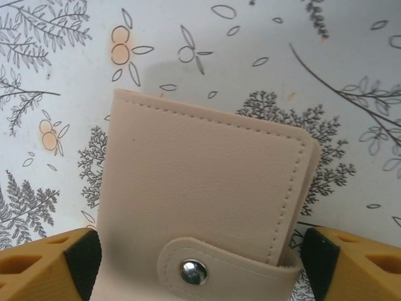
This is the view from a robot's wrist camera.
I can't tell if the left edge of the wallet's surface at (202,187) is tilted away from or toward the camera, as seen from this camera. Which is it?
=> Away from the camera
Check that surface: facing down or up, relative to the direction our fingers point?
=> Up
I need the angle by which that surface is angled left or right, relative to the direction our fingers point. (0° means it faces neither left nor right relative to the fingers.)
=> Left by 15 degrees
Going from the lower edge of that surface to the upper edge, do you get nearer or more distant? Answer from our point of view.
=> Nearer
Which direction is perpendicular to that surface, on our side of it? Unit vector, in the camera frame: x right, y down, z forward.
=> x=-0.26, y=0.16, z=-0.95
